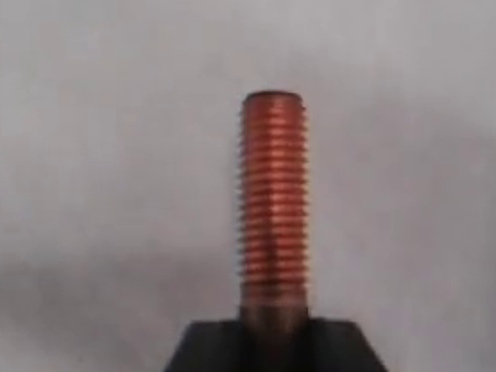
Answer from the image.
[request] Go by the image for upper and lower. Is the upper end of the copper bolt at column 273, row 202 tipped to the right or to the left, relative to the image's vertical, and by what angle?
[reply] 2° right
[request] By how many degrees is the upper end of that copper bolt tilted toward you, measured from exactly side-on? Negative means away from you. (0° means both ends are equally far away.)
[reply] -7
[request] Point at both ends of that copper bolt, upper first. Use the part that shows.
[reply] column 276, row 92 and column 270, row 313
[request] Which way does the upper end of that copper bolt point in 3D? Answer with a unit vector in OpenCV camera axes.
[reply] x=0.03, y=-0.99, z=0.14
